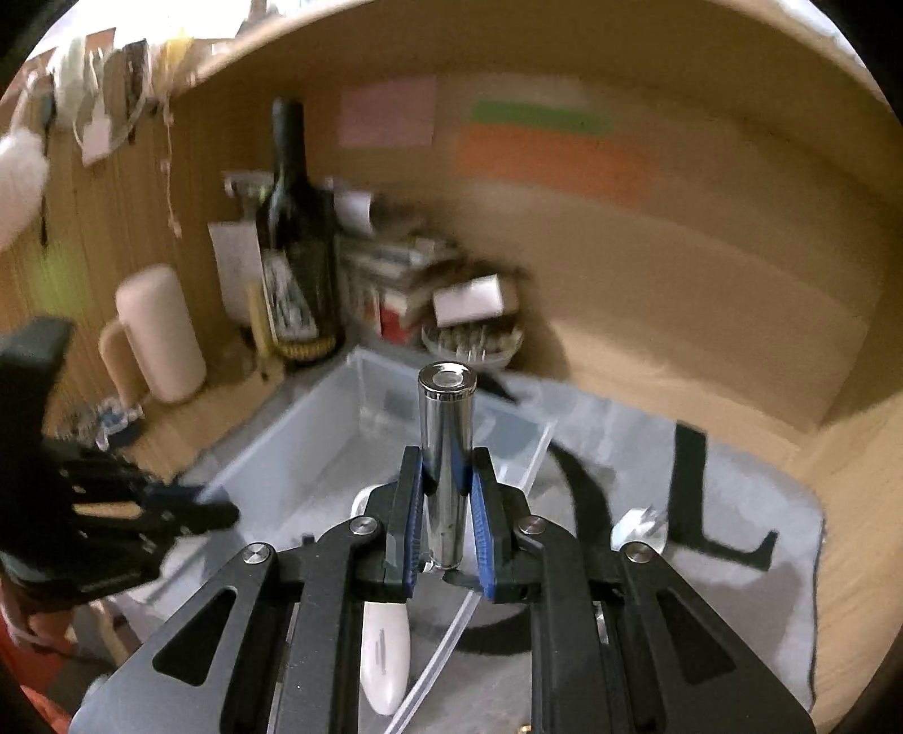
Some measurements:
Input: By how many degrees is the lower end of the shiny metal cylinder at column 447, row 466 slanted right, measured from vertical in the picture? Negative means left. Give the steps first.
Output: Ends: lower column 444, row 571; upper column 450, row 361
Result: -1
